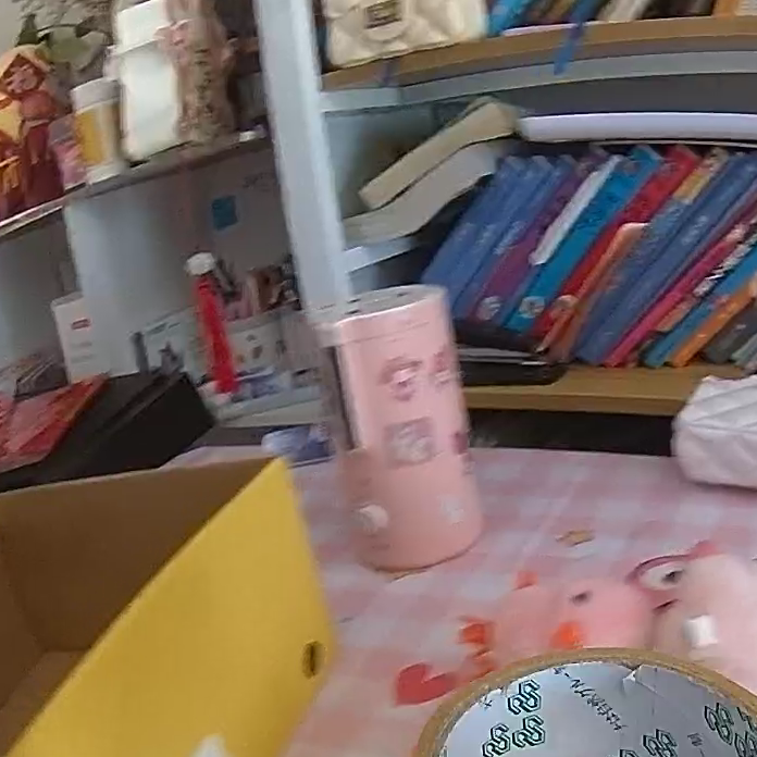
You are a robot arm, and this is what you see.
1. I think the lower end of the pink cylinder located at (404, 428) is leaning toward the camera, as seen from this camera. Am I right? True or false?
false
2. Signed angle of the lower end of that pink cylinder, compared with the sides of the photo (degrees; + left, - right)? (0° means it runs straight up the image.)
-9
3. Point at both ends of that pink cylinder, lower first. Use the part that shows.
(427, 567) and (384, 288)
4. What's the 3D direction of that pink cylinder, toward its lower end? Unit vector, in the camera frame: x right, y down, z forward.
(0.16, 0.96, 0.24)
